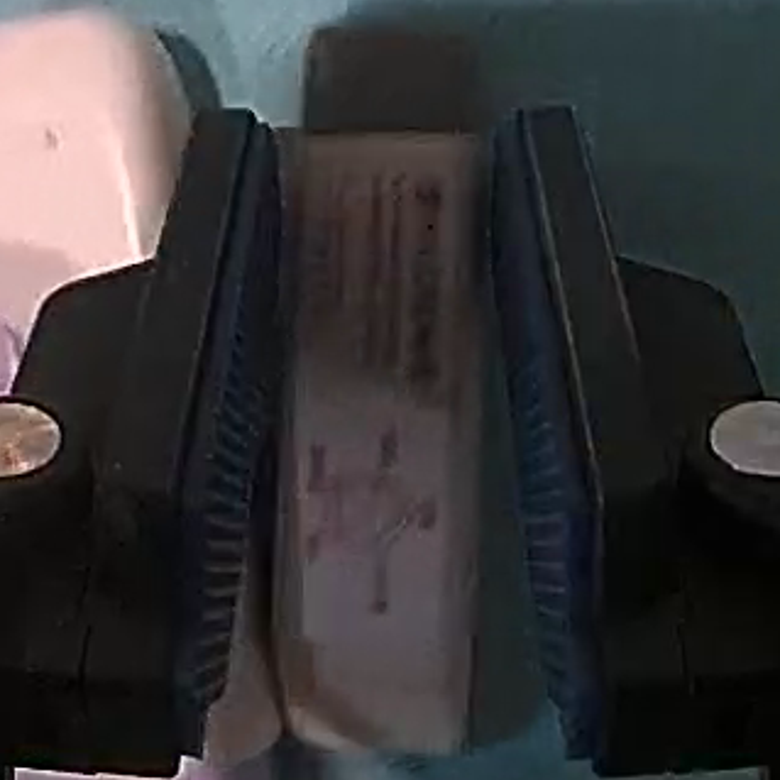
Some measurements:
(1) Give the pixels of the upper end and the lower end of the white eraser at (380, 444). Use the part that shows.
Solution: (392, 133) and (369, 751)
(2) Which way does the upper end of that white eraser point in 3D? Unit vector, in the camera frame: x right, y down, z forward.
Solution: [0.04, -1.00, -0.03]
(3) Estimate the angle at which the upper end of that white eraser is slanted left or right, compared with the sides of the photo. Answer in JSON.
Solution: {"direction": "right", "degrees": 2}
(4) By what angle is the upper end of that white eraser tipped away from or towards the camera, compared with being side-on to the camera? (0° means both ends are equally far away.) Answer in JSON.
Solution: {"direction": "towards", "degrees": 4}
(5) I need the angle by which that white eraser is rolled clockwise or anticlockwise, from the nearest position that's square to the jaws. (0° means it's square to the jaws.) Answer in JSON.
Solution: {"direction": "clockwise", "degrees": 2}
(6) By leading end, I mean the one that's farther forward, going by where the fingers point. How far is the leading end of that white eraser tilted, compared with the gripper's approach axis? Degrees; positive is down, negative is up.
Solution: -53
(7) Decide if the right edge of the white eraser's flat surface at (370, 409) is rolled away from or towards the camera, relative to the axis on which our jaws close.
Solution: Towards.
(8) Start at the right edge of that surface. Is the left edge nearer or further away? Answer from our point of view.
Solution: Further away.
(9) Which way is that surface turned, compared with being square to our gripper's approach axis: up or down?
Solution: Up.
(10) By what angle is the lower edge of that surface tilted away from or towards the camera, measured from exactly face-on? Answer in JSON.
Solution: {"direction": "away", "degrees": 1}
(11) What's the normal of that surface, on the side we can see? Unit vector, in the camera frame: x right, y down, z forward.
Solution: [-0.14, 0.01, -0.99]
